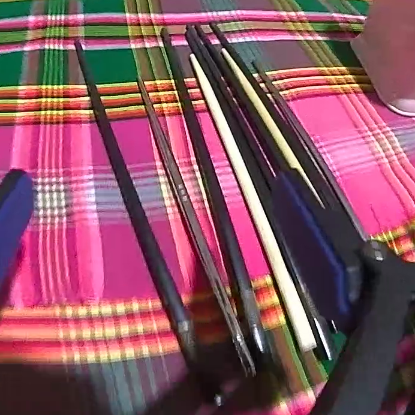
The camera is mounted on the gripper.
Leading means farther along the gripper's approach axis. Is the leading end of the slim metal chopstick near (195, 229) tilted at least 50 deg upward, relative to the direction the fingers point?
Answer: no
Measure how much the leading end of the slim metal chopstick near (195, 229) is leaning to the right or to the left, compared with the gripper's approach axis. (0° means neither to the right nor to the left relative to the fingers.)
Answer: to the left by 17 deg
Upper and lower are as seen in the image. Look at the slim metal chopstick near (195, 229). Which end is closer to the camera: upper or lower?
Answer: the lower end
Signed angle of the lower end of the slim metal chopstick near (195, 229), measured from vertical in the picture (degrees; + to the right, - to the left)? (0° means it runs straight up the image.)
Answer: 21
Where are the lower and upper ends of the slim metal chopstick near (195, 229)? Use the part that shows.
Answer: (253, 375) and (138, 78)
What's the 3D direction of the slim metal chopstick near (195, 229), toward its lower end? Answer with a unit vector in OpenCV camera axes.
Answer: x=0.36, y=0.85, z=-0.38
